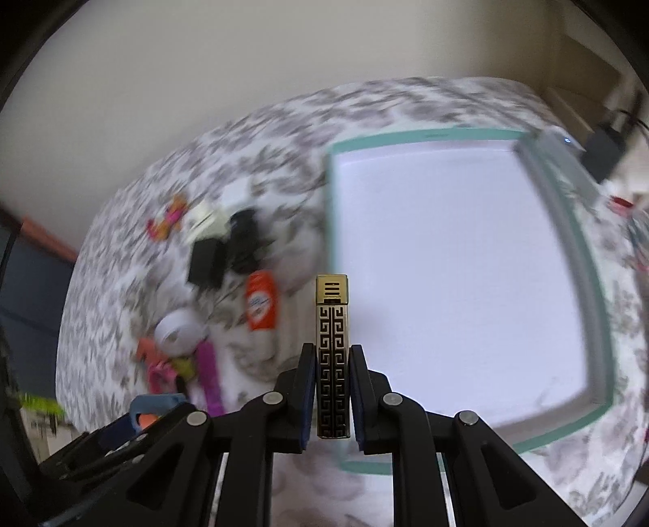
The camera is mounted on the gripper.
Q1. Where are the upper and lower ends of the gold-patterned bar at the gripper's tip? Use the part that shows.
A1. (331,274) and (333,438)

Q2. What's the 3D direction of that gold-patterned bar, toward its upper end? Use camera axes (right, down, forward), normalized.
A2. (-0.01, -0.91, 0.42)

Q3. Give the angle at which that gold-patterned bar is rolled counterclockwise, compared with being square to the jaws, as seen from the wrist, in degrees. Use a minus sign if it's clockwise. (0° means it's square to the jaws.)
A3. 1

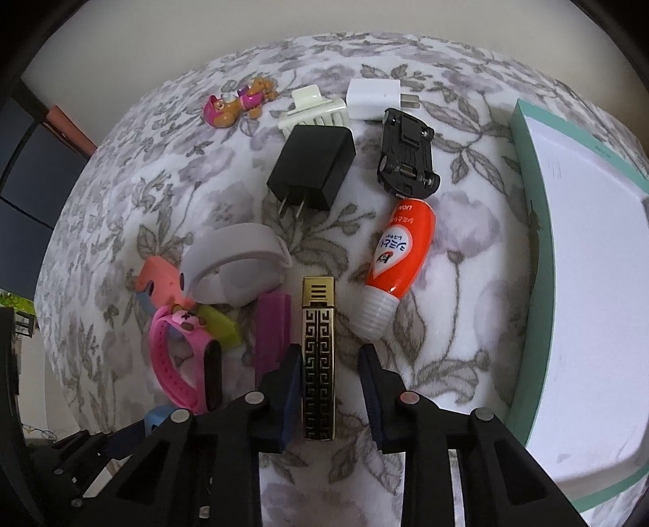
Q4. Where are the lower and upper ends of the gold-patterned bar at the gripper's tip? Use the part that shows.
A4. (319,440) and (318,276)

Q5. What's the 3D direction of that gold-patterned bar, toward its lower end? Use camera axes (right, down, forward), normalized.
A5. (0.00, 0.95, -0.30)

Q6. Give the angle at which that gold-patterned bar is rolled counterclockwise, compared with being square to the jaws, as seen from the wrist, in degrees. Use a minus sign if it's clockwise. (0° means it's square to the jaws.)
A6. 0

